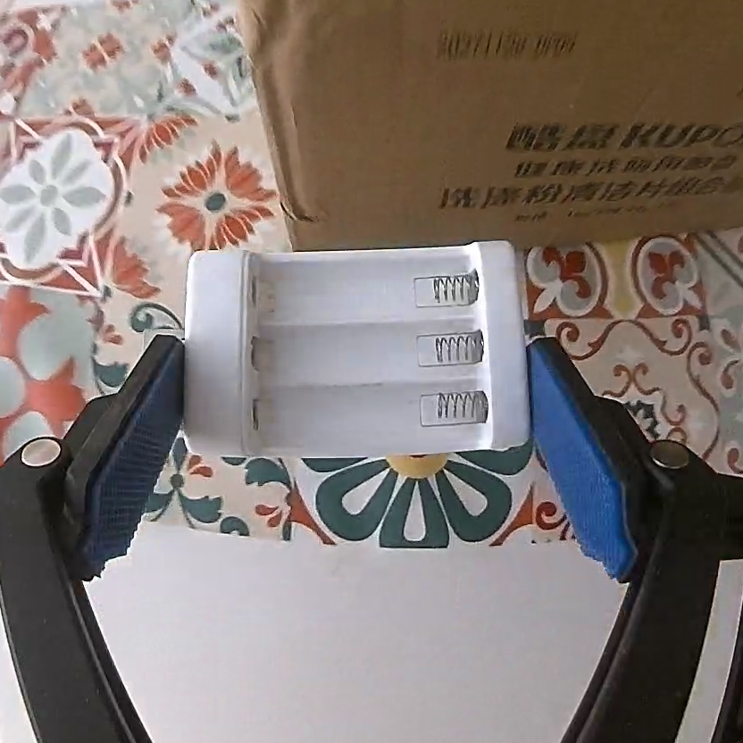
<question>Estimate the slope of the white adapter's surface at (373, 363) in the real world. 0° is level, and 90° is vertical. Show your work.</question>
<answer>Normal (right, down, forward): (-0.02, -0.05, -1.00)
Up: (0.02, -0.19, -0.98)
Result: 9 degrees</answer>
